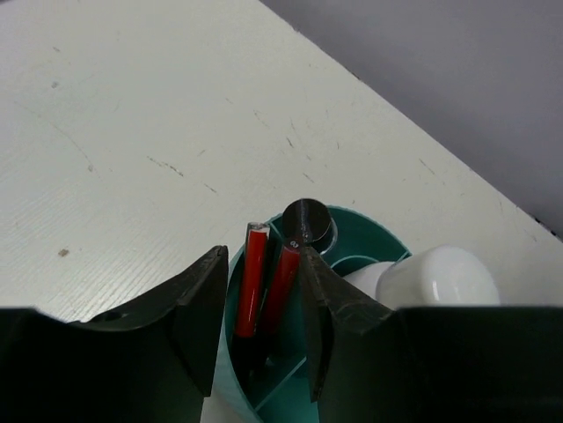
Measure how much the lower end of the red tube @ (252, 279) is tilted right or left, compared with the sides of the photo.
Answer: 7 deg left
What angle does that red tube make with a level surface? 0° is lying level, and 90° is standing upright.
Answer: 31 deg
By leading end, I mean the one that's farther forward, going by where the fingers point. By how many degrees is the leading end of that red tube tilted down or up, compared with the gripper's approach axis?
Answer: 44 deg up
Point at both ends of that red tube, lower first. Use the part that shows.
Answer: (244, 337) and (259, 223)
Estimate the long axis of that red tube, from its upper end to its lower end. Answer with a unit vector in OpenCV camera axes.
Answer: [-0.13, 0.99, 0.07]
